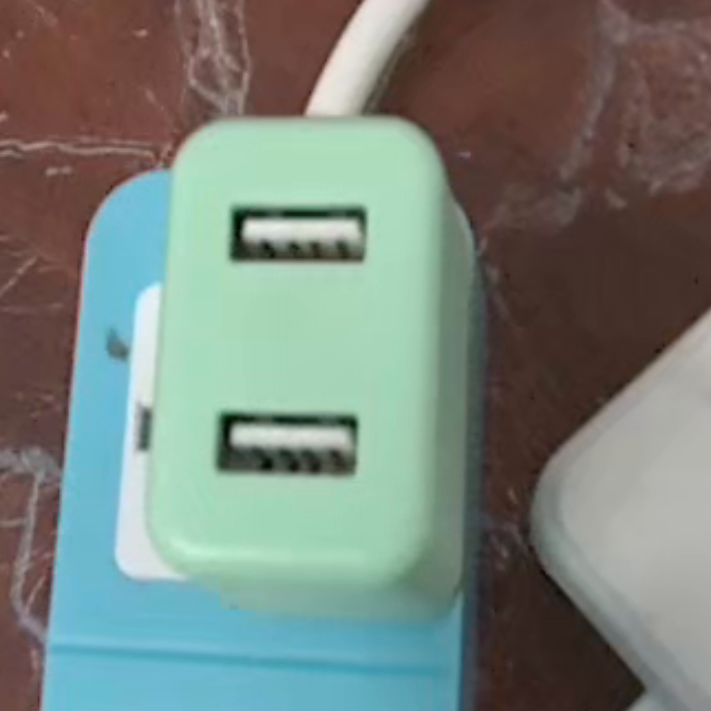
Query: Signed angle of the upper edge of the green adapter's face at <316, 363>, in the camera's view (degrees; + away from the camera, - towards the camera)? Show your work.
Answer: Normal (right, down, forward): x=-0.13, y=-0.21, z=-0.97
Result: 12
